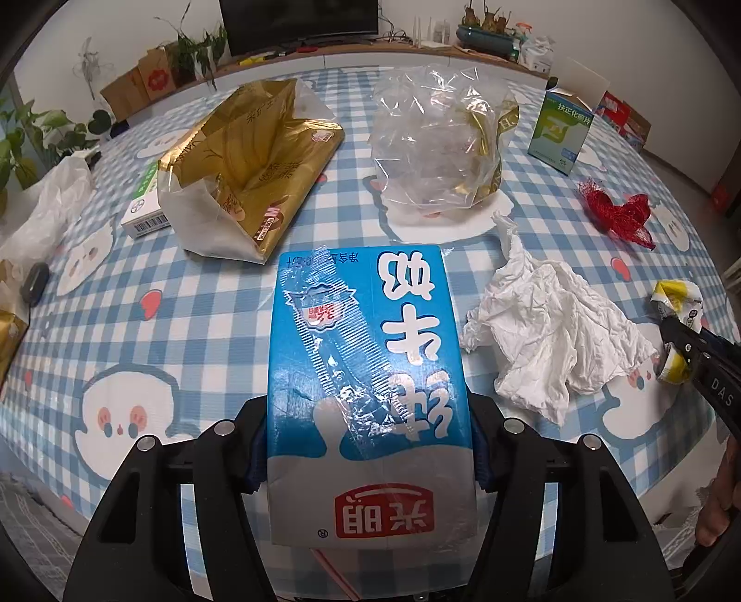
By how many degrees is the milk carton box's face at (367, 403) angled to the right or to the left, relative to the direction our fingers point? Left by 3 deg
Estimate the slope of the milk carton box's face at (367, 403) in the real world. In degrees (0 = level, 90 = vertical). 0 deg
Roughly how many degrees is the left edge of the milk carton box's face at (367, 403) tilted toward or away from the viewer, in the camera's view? Away by 1 deg
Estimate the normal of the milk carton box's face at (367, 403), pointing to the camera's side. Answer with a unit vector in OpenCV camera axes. (-0.01, -0.48, -0.88)
